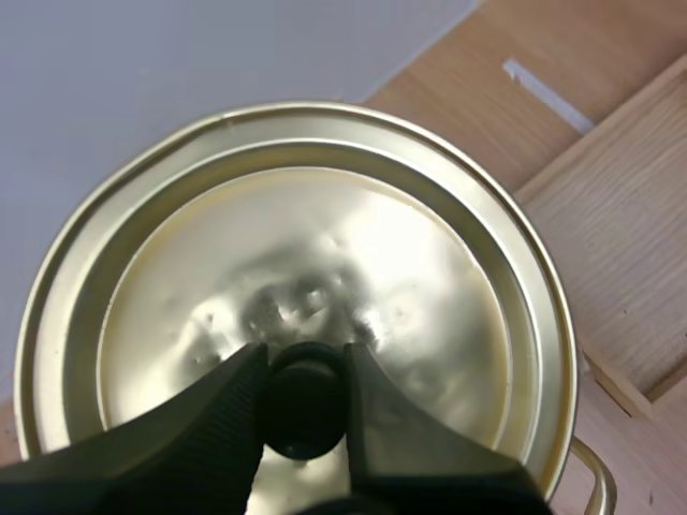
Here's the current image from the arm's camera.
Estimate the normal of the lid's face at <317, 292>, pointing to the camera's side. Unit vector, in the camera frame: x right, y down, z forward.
[-0.02, -0.08, -1.00]
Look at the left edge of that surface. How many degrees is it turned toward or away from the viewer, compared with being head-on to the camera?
5° away from the viewer
